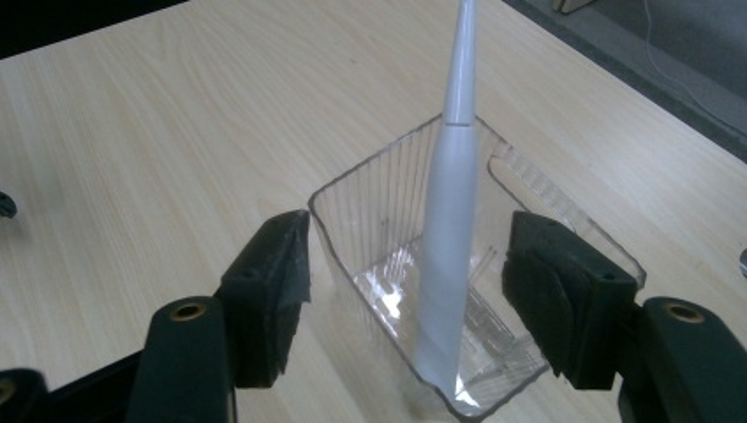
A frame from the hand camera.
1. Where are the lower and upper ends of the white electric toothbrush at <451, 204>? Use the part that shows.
<435, 401> and <467, 0>
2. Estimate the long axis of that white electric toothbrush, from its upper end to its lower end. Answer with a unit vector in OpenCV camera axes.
x=-0.04, y=0.98, z=0.19
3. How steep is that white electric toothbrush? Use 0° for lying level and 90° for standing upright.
41°
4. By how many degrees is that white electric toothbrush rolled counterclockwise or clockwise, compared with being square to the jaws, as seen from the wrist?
Clockwise by 2°
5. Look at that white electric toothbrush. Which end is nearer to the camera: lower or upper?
Upper
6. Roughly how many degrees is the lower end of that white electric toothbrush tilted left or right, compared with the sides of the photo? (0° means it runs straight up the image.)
Left by 5°
